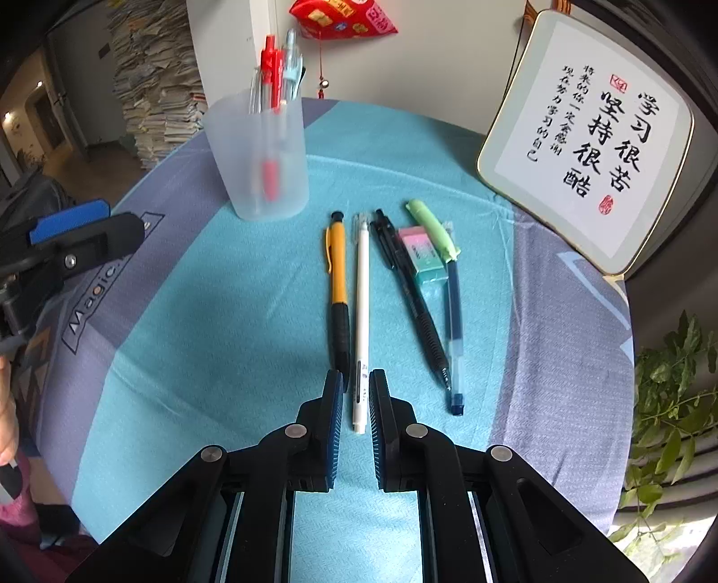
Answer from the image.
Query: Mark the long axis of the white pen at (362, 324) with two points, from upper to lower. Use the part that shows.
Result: (363, 213) and (360, 434)
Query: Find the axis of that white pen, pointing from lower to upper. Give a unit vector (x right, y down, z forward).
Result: x=0.02, y=-0.86, z=0.51
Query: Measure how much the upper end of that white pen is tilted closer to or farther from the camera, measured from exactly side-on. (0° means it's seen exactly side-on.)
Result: 29 deg farther from the camera
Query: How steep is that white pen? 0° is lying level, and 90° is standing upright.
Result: 0 deg
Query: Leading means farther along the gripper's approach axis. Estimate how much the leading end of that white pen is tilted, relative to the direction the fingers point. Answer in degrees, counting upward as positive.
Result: 47
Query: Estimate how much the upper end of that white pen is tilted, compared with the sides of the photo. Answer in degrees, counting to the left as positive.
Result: -1
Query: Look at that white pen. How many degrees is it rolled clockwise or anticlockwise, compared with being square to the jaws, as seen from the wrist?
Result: 2 deg clockwise
